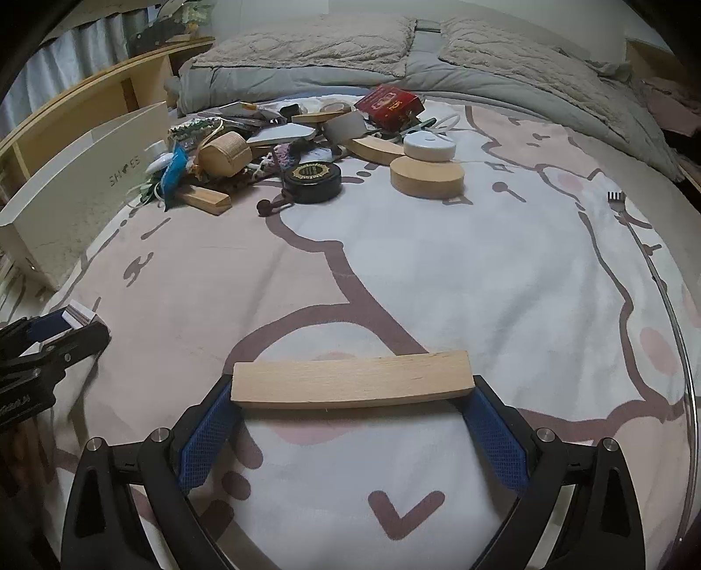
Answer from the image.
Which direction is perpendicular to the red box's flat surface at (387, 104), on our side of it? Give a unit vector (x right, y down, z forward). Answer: (-0.55, -0.31, -0.77)
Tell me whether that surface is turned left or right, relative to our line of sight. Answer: Left.
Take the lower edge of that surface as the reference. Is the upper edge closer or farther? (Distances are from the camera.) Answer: Farther.
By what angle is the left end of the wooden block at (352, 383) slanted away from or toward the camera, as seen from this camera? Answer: 0°.
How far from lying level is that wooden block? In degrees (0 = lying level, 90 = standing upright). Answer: 2°.
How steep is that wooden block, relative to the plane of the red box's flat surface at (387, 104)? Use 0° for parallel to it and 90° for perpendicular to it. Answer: 33°.
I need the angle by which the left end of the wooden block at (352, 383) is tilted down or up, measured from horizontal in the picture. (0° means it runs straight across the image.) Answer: Down by 3°.
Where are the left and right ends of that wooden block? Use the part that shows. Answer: (231, 385) and (472, 370)
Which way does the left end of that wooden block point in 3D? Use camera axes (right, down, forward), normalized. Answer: (-1.00, 0.06, -0.01)
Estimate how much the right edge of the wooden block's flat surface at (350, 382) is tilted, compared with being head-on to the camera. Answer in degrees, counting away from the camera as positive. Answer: -2
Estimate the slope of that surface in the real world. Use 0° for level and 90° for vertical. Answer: 5°.
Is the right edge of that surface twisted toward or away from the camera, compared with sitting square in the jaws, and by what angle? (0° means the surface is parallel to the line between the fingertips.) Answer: Toward the camera by 1°.
